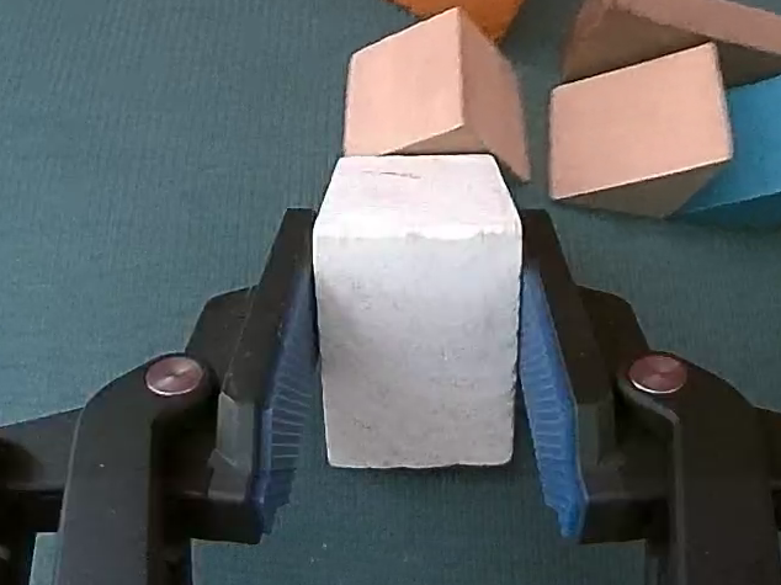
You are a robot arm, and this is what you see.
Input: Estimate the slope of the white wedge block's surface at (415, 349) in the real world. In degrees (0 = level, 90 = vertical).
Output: 41°
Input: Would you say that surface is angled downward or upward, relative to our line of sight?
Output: down
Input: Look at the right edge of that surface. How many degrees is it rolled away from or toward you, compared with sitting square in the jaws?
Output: 1° away
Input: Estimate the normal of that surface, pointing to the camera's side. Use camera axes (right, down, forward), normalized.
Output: [-0.02, 0.34, -0.94]
